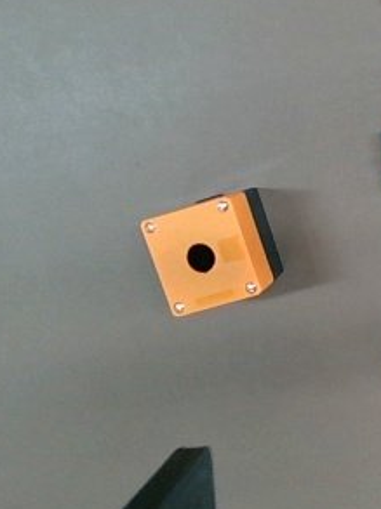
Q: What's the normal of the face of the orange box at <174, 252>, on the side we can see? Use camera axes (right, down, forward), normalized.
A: x=-0.47, y=0.22, z=-0.85
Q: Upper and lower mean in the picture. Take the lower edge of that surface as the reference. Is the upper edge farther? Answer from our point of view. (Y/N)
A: N
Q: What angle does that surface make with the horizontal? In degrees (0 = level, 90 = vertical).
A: 6 deg
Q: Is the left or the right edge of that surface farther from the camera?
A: the left edge
